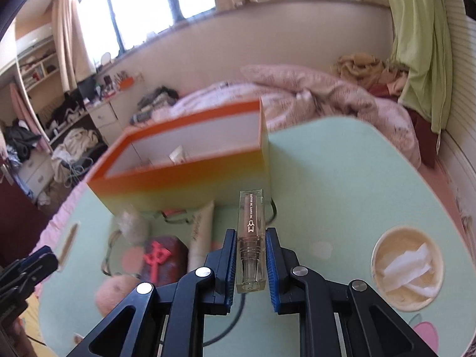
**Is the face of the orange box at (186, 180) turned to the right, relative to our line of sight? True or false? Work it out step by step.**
Normal (right, down, forward): x=-0.08, y=0.69, z=-0.72
Result: False

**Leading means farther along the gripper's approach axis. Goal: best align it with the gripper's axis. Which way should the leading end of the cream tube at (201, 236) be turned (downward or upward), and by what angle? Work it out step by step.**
Ends: upper (207, 199); lower (195, 273)
Axis, lower to upper (right, down, forward): x=0.01, y=-0.58, z=0.82
Fingers: x=0.06, y=-0.22, z=0.97
Result: Turn it downward by 22 degrees

